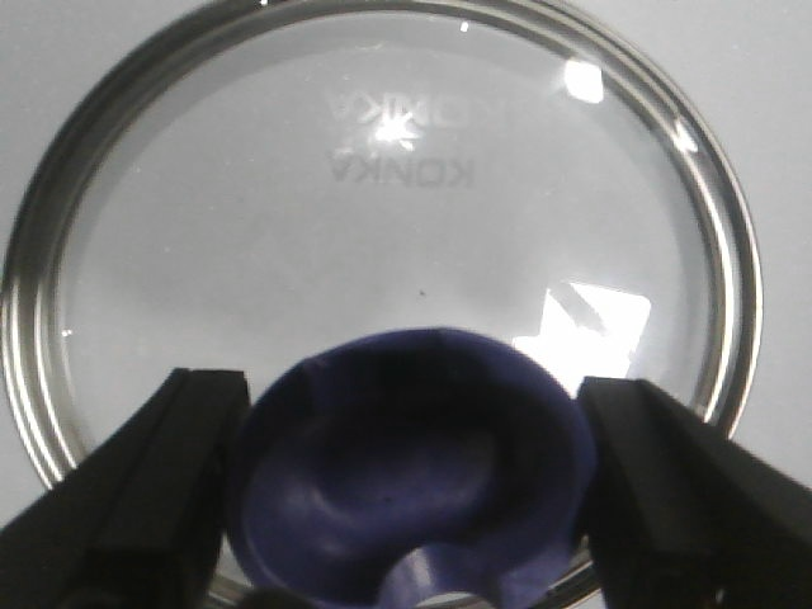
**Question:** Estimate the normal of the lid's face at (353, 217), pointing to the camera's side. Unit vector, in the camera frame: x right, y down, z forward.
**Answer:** [0.06, 0.33, -0.94]

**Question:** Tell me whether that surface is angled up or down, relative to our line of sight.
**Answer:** Down.

